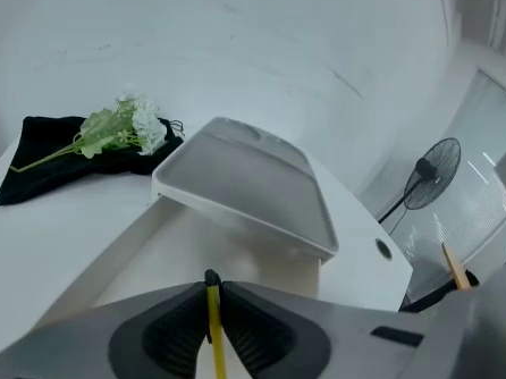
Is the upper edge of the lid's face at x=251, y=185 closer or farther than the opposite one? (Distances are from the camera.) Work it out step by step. Normal (right, down, forward): (0.41, -0.72, -0.56)
Result: Farther
